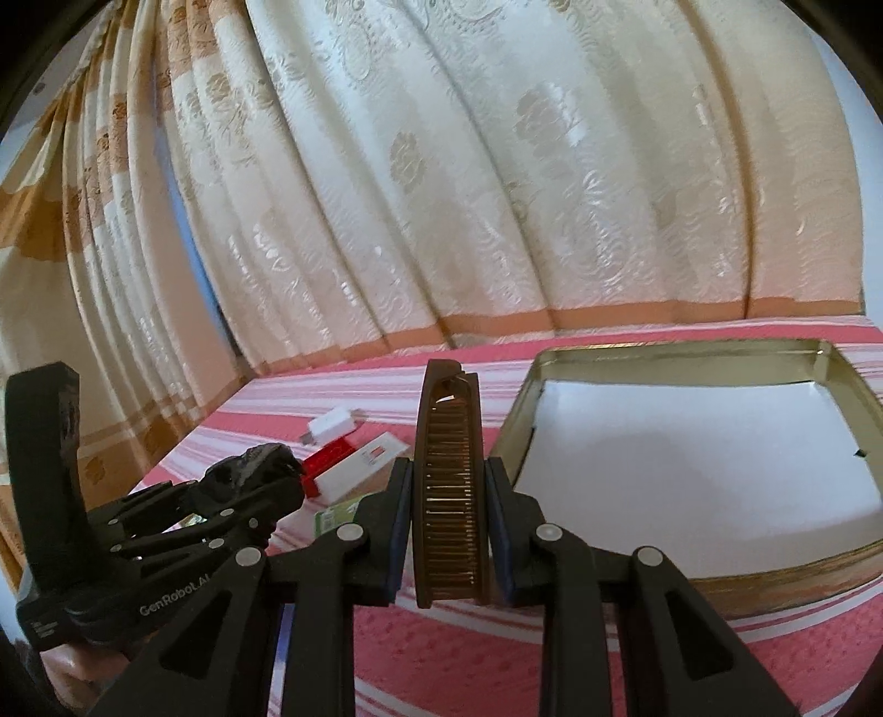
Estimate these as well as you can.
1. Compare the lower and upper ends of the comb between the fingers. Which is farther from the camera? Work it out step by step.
Ends: lower <453, 607>; upper <447, 359>
Axis, upper to lower (right, down, forward): (0.00, 0.72, -0.69)
Result: The upper end
